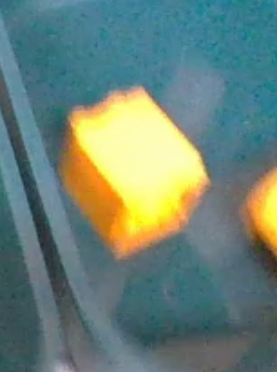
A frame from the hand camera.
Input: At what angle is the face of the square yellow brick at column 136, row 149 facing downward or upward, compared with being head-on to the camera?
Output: 37 degrees up
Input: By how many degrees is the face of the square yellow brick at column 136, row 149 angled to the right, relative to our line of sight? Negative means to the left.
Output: 12
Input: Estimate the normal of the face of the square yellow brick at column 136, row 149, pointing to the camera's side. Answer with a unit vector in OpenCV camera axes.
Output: [0.17, -0.55, -0.82]
